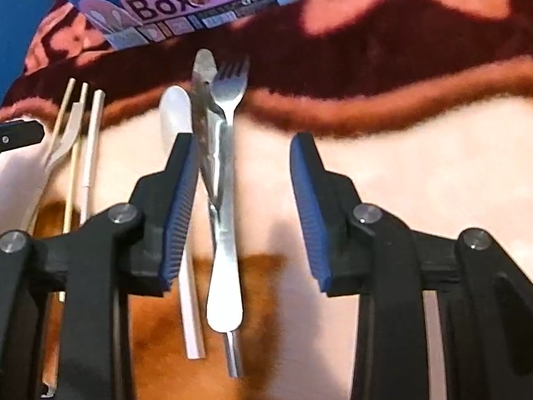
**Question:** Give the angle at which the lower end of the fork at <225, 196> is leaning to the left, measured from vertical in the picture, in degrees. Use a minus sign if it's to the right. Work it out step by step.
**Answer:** Ends: lower <224, 333>; upper <228, 58>
Result: 1

